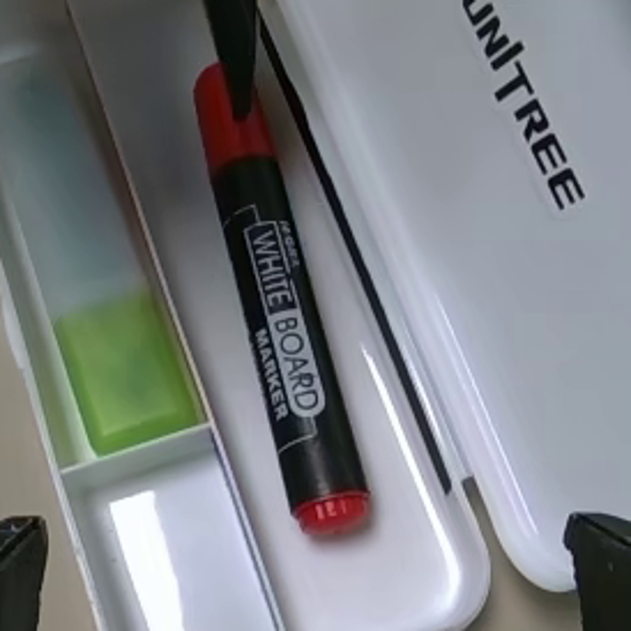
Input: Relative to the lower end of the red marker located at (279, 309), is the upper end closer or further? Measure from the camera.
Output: Further
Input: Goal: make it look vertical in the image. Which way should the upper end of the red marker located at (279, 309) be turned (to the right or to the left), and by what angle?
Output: Turn it 14 degrees right
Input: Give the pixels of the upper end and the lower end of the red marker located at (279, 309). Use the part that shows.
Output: (218, 64) and (335, 534)
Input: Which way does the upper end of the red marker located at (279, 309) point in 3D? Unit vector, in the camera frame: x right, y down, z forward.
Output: x=-0.24, y=-0.87, z=0.43
